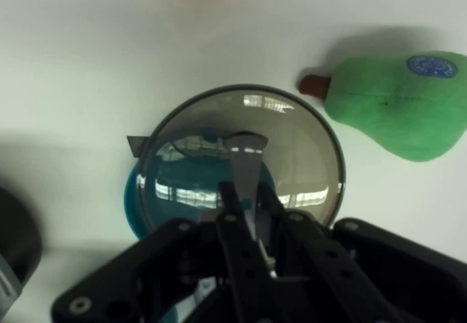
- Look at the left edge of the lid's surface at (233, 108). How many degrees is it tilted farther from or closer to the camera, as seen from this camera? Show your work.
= Normal (right, down, forward): x=0.11, y=0.21, z=-0.97
Result: 7 degrees closer to the camera
